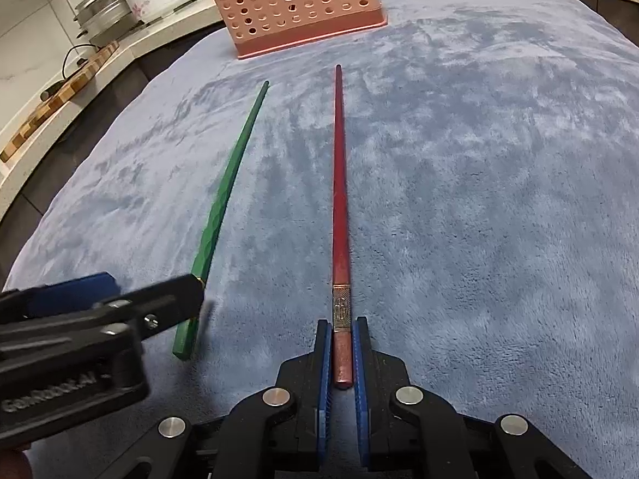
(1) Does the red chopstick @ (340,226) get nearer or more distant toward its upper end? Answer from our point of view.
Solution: More distant
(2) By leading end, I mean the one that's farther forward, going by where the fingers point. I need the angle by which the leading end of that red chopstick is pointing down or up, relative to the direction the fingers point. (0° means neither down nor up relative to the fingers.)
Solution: Up by 38 degrees
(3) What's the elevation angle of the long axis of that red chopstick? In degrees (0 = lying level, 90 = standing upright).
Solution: 1 degree
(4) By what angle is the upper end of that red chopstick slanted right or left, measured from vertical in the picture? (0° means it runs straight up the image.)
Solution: Left by 1 degree
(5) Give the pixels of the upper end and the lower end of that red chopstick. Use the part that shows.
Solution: (338,65) and (342,388)
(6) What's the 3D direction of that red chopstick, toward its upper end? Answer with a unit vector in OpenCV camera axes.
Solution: [0.03, -0.79, 0.62]
